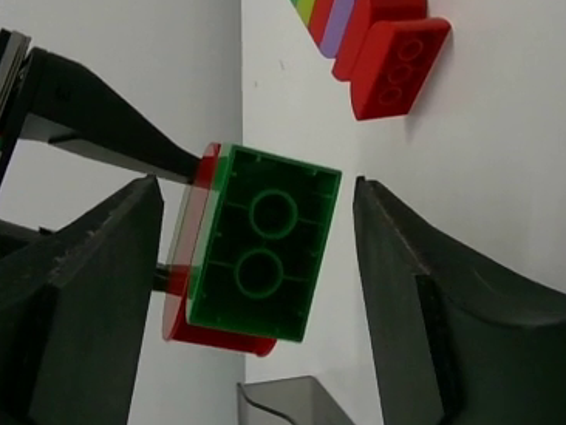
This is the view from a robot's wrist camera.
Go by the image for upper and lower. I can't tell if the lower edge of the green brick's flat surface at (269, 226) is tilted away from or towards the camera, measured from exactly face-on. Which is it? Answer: away from the camera
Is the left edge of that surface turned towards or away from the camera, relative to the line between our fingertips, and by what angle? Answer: towards the camera by 12 degrees
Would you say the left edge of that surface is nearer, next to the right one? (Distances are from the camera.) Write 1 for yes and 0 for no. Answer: 1
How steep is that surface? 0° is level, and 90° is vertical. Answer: 85 degrees
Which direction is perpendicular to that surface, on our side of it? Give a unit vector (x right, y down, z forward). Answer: [0.22, 0.19, -0.96]
